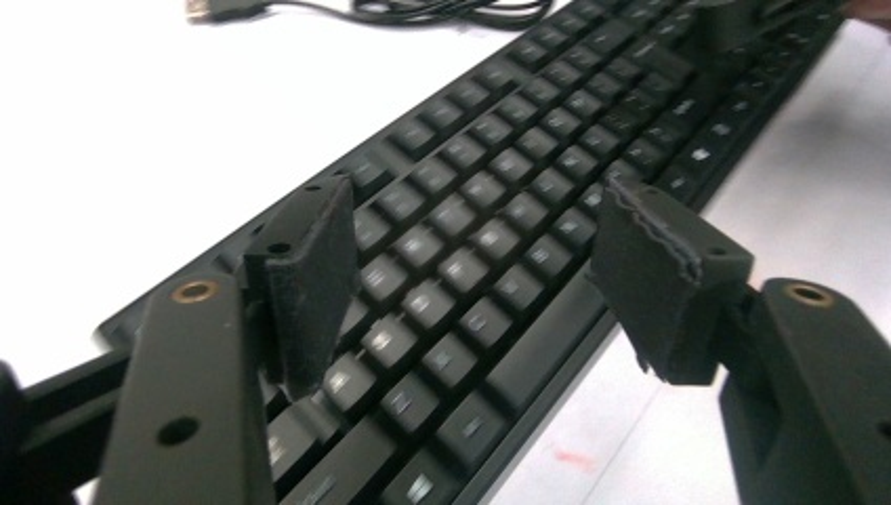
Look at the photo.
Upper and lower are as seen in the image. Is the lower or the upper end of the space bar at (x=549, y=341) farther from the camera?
Upper.
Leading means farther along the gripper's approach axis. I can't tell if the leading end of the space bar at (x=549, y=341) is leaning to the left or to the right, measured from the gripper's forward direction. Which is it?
Right.
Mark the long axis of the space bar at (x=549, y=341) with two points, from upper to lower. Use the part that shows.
(x=600, y=281) and (x=498, y=401)
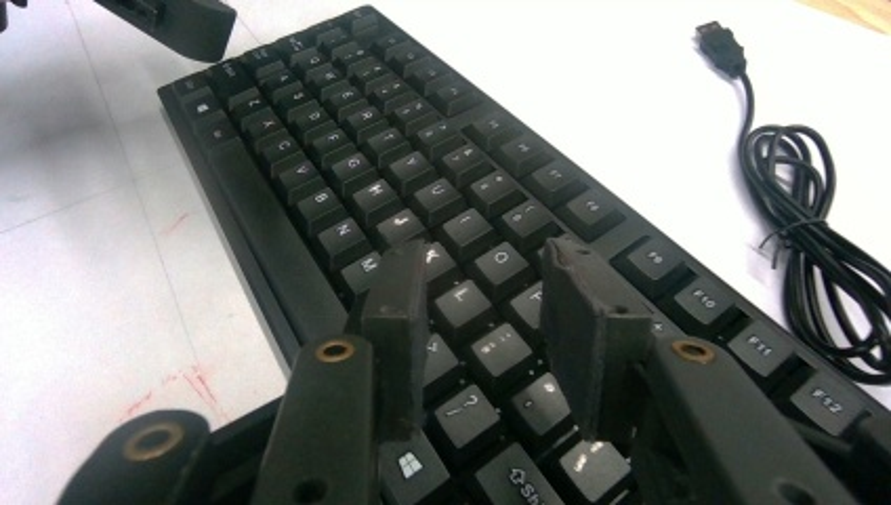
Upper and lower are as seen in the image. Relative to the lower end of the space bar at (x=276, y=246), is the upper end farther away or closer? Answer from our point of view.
Farther away.
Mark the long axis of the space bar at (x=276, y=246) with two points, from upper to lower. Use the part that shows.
(x=222, y=144) and (x=327, y=340)
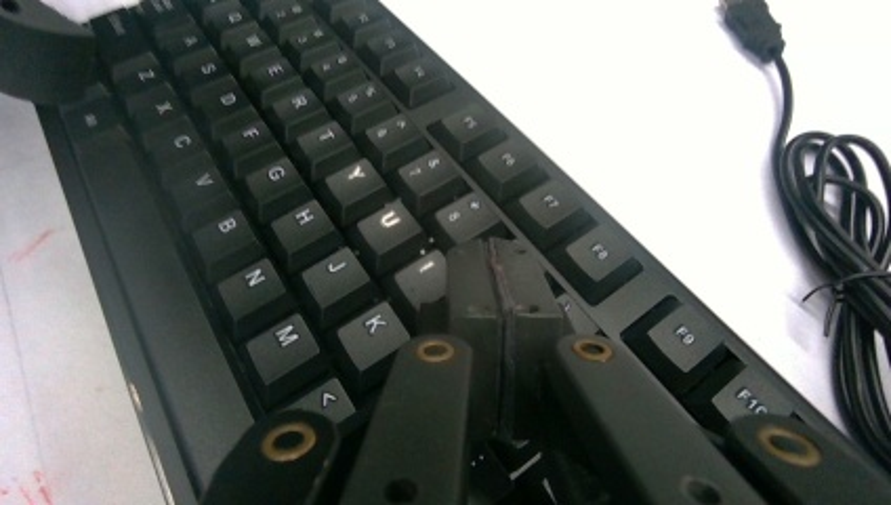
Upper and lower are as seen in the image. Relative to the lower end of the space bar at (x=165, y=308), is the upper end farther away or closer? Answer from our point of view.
Farther away.
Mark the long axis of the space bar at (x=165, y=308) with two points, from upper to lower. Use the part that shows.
(x=96, y=133) and (x=232, y=473)
